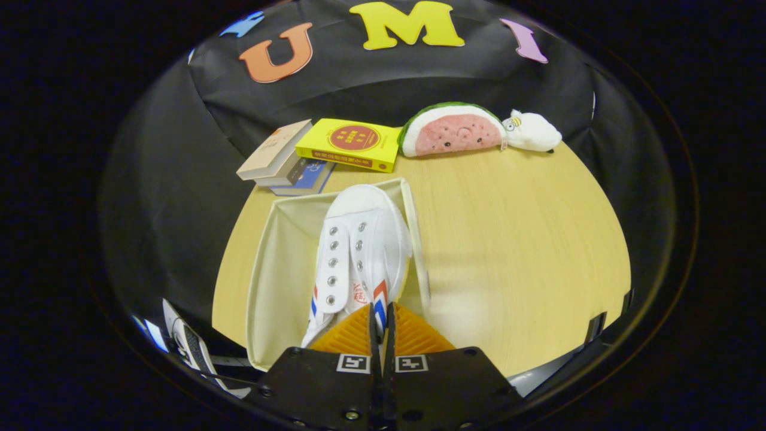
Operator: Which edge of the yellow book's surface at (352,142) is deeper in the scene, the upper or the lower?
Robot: upper
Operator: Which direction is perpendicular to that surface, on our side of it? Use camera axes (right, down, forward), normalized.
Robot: [0.12, -0.45, -0.89]
